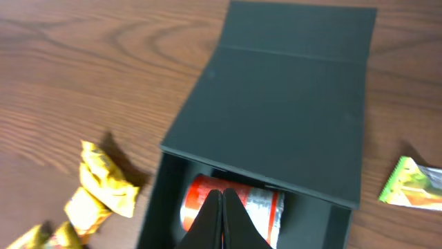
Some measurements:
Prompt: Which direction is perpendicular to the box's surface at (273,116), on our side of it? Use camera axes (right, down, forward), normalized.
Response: (-0.13, -0.57, -0.81)

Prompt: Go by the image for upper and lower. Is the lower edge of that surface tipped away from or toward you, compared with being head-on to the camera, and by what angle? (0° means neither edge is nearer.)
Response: 37 degrees toward

